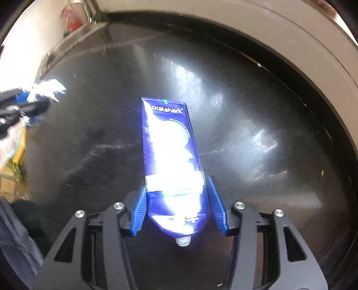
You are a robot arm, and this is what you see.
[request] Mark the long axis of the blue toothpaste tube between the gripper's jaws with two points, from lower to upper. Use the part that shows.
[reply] [184, 246] and [162, 94]
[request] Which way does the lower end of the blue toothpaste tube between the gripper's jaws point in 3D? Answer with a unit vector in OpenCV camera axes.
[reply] [0.15, 0.90, -0.41]
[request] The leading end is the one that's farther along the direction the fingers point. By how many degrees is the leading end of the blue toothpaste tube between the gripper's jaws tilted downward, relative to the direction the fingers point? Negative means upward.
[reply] -51
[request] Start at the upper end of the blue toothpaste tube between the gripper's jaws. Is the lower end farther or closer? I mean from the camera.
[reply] closer
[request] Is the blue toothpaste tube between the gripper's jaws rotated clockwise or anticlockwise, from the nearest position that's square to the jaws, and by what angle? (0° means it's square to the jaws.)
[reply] anticlockwise by 11 degrees
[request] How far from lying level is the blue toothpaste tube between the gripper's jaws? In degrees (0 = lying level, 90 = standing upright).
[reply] 4 degrees
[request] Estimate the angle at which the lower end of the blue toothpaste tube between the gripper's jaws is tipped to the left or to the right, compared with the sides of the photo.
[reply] right by 8 degrees
